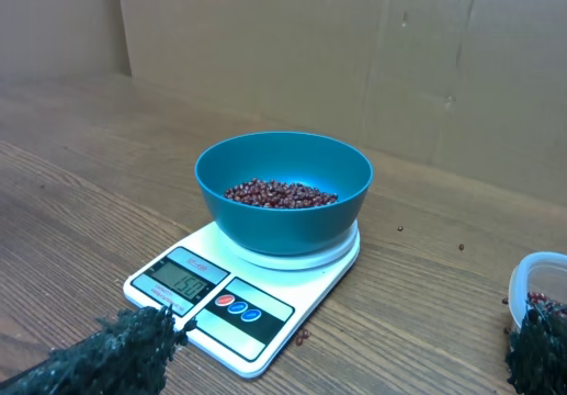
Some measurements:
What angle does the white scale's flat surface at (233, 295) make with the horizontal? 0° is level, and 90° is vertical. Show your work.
Normal (right, down, forward): [-0.05, -0.81, -0.59]
Up: [0.02, -0.86, -0.51]
Result: 6 degrees

